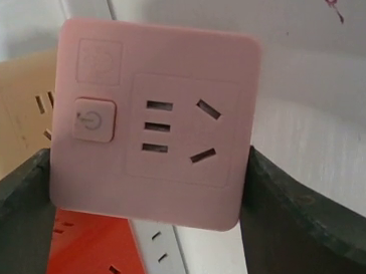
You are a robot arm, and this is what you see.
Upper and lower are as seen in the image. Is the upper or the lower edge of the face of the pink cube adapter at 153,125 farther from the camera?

Lower

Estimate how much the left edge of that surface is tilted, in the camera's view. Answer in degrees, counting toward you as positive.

-5

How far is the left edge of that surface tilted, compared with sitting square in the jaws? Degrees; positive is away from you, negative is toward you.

5

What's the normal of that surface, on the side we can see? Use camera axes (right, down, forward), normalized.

(-0.03, 0.20, -0.98)

